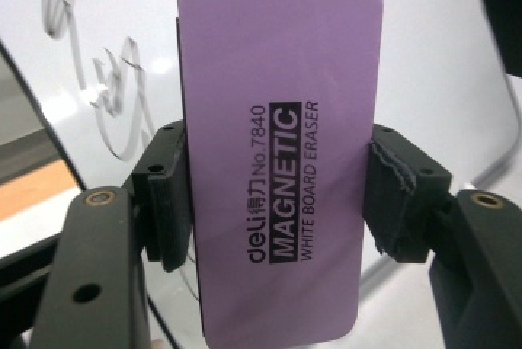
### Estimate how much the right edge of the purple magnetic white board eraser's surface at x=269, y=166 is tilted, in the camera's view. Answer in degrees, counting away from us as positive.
8

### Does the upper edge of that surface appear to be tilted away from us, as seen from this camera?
No

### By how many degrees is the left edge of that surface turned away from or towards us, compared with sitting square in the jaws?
5° towards

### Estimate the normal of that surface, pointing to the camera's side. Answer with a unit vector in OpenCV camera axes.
x=0.11, y=0.20, z=-0.97

